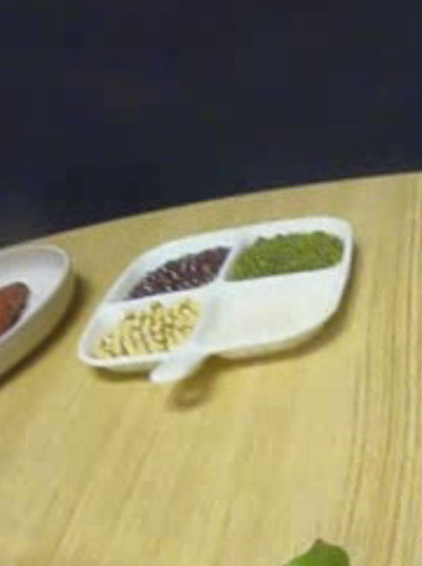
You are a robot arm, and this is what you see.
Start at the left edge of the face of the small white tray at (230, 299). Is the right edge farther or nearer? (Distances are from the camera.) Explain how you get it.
Normal (right, down, forward): x=-0.34, y=-0.84, z=-0.43
Result: nearer
